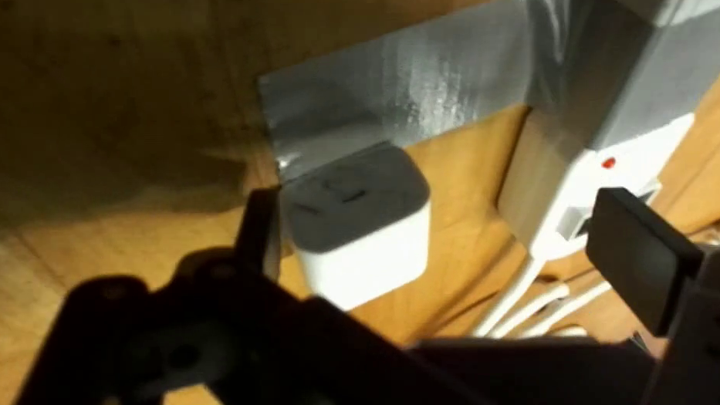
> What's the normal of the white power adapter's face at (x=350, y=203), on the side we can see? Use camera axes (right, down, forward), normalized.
[-0.09, -0.57, -0.82]
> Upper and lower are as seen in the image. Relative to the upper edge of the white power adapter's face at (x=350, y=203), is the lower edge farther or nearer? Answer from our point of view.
nearer
